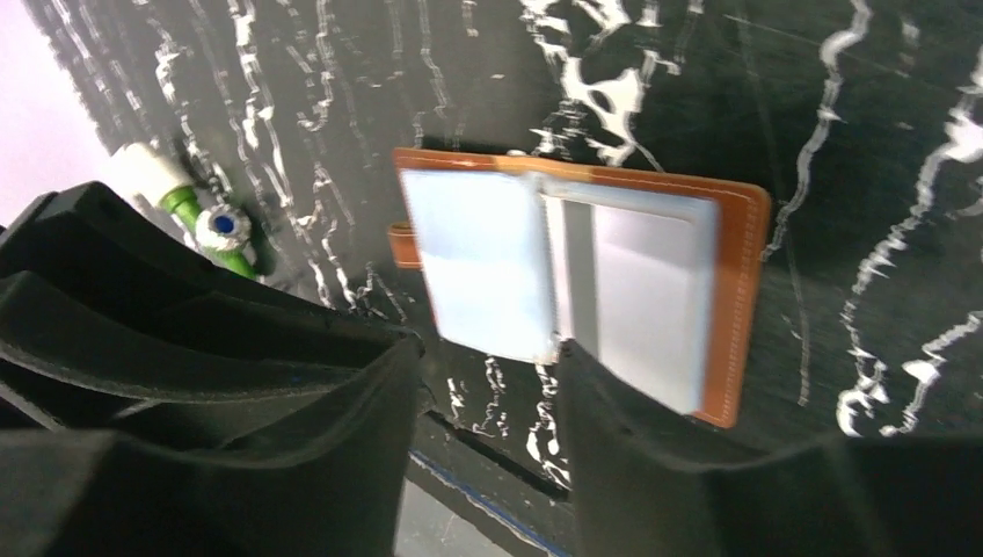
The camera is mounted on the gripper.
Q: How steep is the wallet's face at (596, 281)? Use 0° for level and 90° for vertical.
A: 2 degrees
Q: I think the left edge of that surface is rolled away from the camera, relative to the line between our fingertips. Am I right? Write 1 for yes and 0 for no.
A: 1
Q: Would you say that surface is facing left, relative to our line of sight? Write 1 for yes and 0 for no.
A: 1
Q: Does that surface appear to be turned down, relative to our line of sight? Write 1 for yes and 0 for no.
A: 1
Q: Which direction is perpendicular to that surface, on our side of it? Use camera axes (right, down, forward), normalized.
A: (-0.59, 0.49, -0.64)
